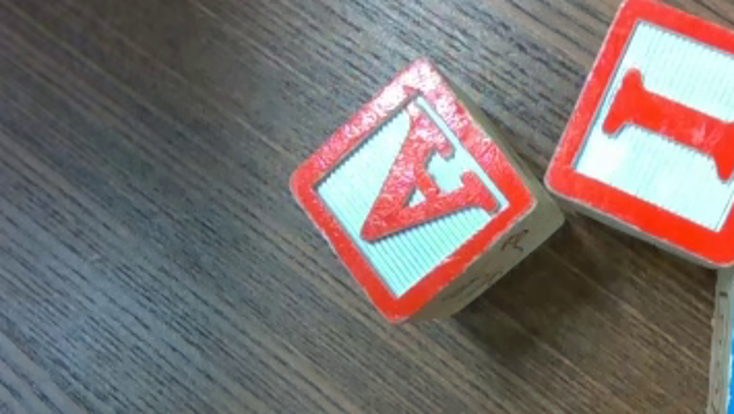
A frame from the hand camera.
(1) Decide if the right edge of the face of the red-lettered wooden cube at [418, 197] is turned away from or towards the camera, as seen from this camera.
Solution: towards the camera
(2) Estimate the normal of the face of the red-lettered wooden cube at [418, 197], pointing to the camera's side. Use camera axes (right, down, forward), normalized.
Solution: x=-0.43, y=-0.10, z=-0.90
